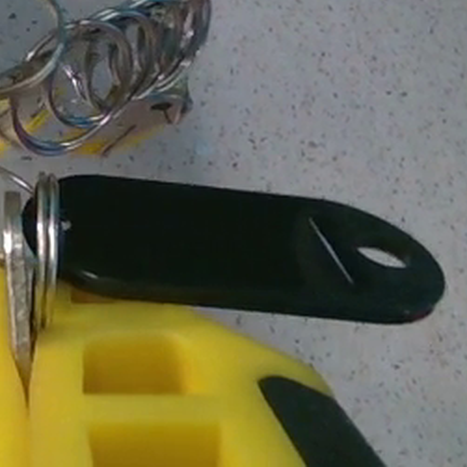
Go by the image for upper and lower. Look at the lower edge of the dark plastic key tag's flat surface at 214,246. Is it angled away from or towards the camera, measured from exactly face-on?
towards the camera
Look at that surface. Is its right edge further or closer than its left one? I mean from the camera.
further
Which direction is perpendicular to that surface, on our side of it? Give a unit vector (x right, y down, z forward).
(0.30, -0.67, -0.68)
